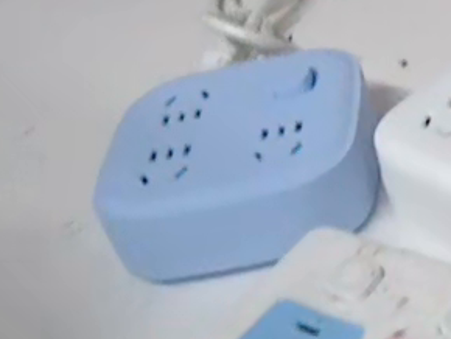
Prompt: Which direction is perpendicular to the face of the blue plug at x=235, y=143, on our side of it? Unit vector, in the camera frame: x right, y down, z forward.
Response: x=-0.33, y=-0.82, z=-0.47

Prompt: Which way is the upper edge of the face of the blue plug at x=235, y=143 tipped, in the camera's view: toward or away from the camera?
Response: Away.

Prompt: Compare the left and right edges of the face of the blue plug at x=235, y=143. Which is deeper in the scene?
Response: Left.

